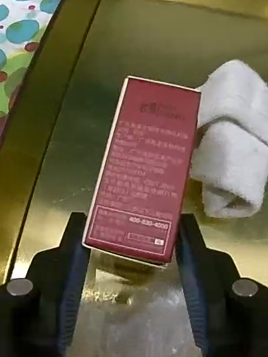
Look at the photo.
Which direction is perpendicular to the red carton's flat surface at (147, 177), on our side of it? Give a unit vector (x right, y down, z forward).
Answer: [-0.02, -0.23, -0.97]
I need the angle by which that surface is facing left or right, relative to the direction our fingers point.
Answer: left by 3 degrees
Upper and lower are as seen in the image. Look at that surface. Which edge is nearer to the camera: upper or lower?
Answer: lower
